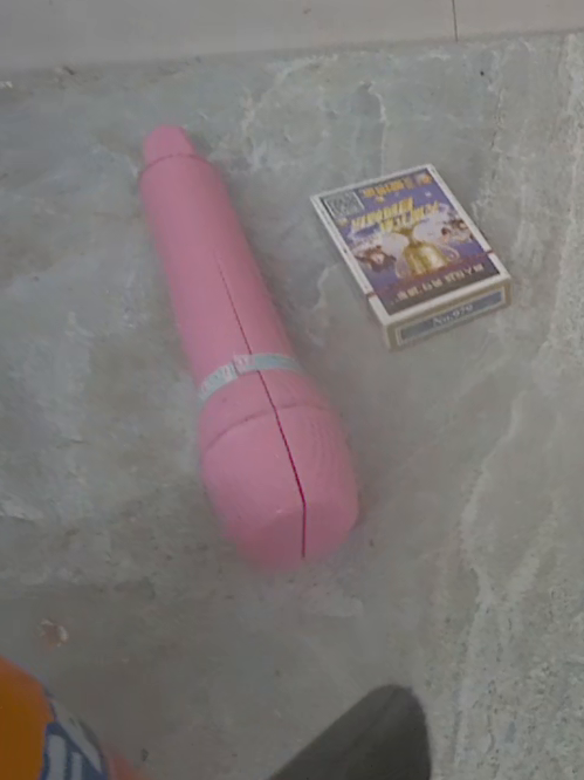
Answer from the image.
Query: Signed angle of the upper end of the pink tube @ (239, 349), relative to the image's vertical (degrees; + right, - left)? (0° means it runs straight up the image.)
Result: -20
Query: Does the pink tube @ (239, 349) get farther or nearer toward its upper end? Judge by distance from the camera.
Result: farther
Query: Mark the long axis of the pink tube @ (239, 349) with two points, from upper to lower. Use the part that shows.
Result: (160, 127) and (314, 558)
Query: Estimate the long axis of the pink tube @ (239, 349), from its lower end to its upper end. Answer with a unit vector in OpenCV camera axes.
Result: x=-0.26, y=-0.67, z=0.70
